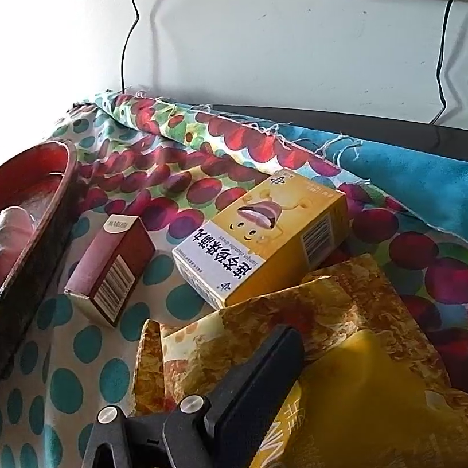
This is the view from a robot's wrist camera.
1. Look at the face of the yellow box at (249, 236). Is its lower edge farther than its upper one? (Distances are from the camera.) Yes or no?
No.
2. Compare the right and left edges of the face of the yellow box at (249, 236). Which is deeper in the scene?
Left.
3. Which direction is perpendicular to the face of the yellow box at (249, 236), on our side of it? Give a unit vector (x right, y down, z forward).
x=-0.28, y=-0.72, z=-0.63
